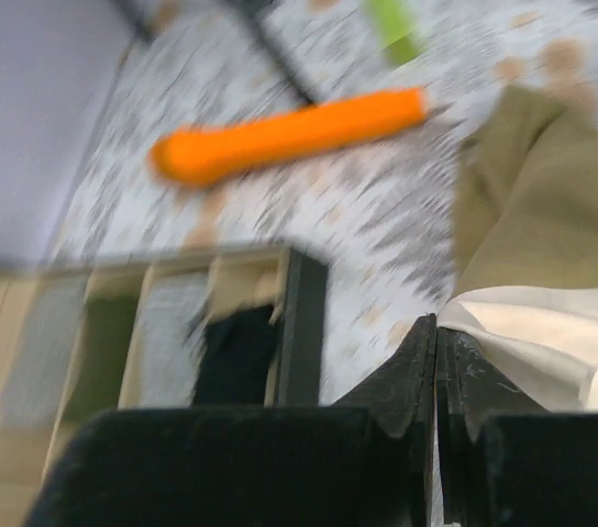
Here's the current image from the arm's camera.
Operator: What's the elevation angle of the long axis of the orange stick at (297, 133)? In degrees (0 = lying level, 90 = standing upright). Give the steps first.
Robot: Ends: right (426, 102); left (154, 169)
Axis, left to right (right, down, forward): [0.87, -0.17, -0.46]
Up: [-0.56, -0.28, -0.78]
Result: 4°
